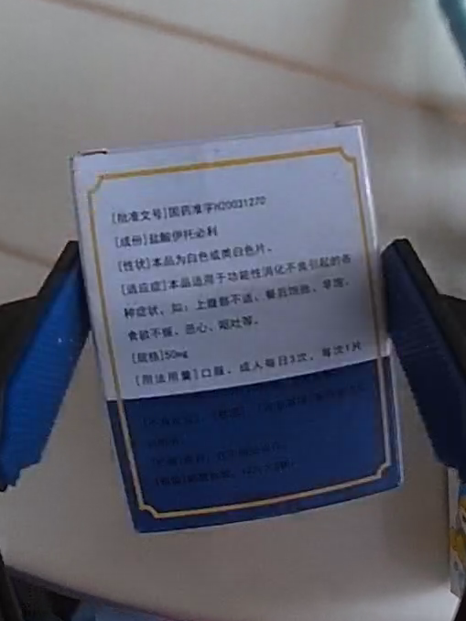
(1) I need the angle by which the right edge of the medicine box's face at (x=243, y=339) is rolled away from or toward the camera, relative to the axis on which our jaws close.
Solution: 6 degrees away.
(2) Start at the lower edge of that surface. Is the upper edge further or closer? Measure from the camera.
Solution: Closer.
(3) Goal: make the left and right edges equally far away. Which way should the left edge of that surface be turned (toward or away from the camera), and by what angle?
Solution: Turn it 7 degrees away from the camera.
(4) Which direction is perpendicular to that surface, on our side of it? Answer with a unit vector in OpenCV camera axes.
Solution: [0.11, 0.16, -0.98]
